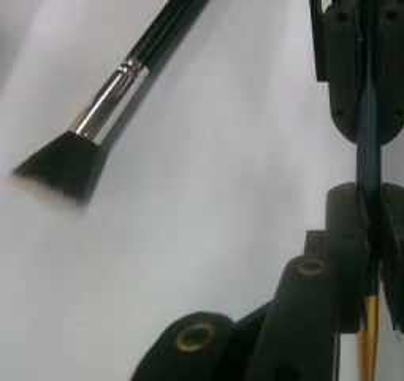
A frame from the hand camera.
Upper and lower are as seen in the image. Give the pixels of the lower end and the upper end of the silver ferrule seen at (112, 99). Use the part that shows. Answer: (83, 137) and (140, 62)
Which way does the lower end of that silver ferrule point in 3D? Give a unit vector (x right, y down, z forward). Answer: [-0.48, 0.86, -0.16]
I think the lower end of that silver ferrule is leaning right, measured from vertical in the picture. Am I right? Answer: No.
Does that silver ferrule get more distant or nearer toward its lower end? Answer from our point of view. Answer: Nearer.
